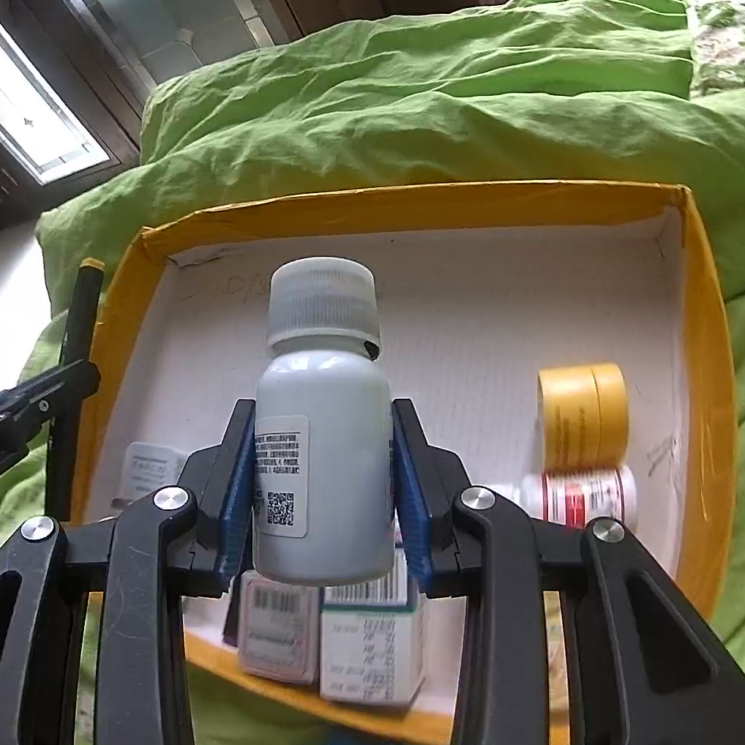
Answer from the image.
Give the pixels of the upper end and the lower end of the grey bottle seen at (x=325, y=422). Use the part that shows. (x=324, y=257) and (x=326, y=586)
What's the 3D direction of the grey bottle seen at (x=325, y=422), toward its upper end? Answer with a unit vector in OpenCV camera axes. x=-0.04, y=-0.96, z=0.28
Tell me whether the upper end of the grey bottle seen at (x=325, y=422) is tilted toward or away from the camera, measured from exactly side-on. away
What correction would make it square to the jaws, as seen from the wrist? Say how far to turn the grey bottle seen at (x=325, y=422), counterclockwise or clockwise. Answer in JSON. {"turn": "none", "degrees": 0}
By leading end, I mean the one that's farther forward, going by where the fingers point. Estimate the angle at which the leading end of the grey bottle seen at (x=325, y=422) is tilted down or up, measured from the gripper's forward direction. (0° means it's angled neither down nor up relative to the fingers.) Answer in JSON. {"direction": "up", "degrees": 50}
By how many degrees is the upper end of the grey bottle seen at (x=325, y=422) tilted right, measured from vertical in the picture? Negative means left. 0
